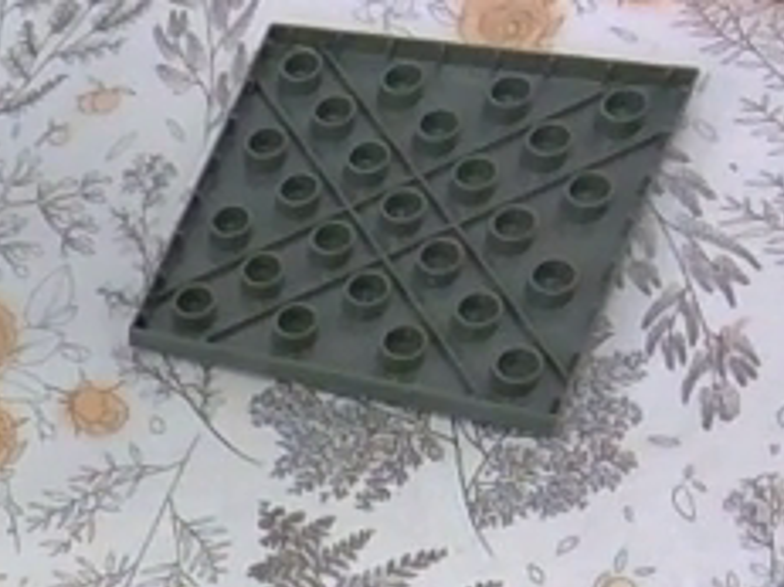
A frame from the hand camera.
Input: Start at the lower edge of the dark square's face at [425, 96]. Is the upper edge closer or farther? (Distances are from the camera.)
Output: farther
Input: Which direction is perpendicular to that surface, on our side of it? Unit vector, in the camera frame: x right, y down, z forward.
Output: (0.09, -0.58, -0.81)
